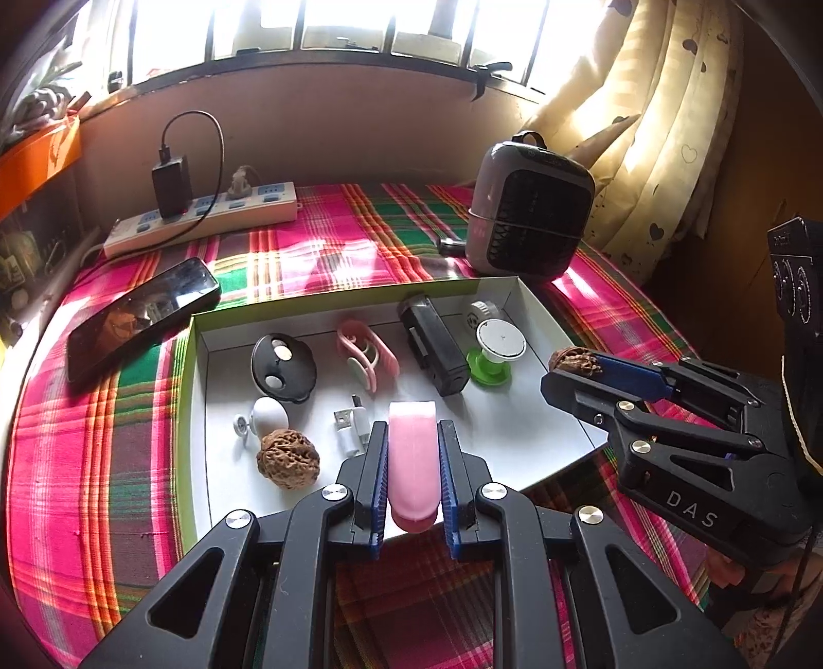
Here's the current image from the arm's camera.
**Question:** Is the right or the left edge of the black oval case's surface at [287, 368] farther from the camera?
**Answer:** The right edge.

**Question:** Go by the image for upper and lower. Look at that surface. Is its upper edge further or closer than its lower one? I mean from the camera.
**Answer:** Further.

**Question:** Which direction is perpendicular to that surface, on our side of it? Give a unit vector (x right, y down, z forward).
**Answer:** (0.62, -0.55, -0.56)

